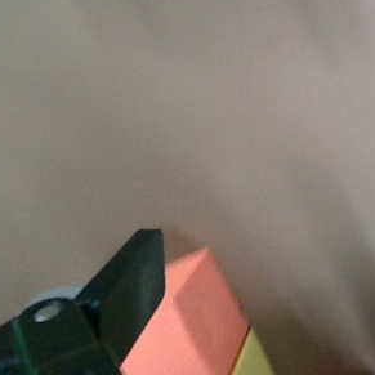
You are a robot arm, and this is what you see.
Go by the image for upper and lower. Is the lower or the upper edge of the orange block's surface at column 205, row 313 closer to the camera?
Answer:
Lower.
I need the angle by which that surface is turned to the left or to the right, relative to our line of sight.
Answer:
Right by 57 degrees.
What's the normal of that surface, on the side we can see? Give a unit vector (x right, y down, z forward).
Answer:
[0.81, -0.33, -0.49]
